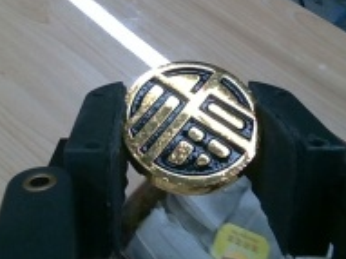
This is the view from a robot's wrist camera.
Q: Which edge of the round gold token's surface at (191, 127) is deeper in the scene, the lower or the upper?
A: The upper edge.
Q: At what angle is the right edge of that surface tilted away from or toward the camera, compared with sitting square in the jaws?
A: Toward the camera by 5°.
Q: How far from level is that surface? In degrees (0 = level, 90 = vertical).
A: 6°.
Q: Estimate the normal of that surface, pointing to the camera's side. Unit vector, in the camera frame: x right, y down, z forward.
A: x=-0.03, y=-0.44, z=-0.90
